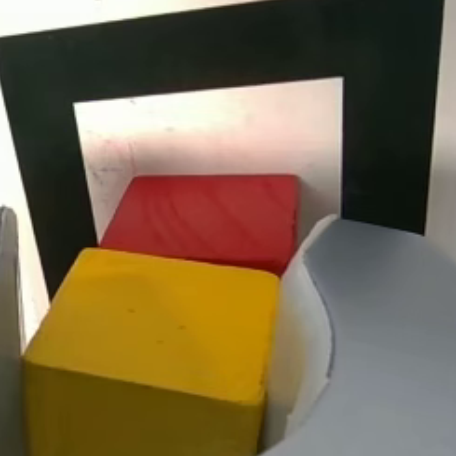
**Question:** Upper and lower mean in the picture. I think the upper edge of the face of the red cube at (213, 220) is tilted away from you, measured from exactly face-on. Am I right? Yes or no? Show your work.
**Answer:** Normal (right, down, forward): (-0.02, -0.89, -0.46)
Result: Yes.

